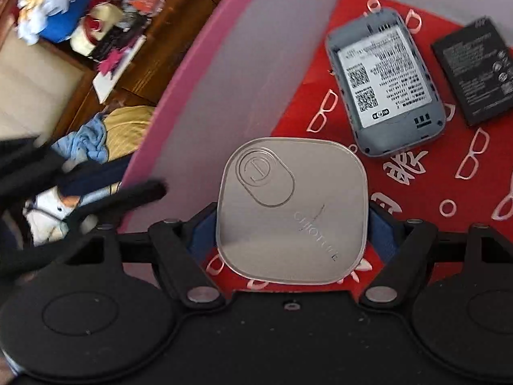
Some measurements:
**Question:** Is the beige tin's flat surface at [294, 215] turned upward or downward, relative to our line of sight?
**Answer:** upward

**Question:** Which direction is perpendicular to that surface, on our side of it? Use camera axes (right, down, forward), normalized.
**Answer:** (-0.15, -0.23, -0.96)

